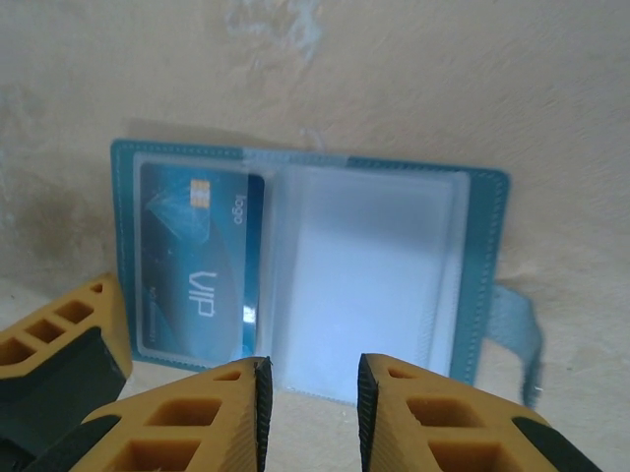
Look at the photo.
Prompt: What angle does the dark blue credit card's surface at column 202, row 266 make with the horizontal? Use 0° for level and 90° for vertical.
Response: 3°

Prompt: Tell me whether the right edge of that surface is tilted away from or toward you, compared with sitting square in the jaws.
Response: toward

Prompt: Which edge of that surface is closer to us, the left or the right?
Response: right

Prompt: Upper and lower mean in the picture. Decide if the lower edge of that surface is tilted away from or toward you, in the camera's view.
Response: away

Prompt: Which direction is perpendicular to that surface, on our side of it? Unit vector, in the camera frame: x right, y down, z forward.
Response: x=-0.22, y=0.20, z=-0.95

